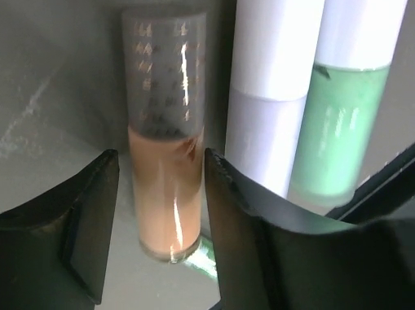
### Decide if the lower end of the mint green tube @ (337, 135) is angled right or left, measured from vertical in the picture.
left

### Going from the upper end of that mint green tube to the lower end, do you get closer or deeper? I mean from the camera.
deeper

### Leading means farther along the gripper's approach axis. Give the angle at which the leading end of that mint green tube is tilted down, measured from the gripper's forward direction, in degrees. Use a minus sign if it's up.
-70

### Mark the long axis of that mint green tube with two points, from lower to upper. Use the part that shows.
(320, 206) and (353, 62)

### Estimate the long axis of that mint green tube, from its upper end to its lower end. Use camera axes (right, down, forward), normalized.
(0.00, 0.80, 0.61)

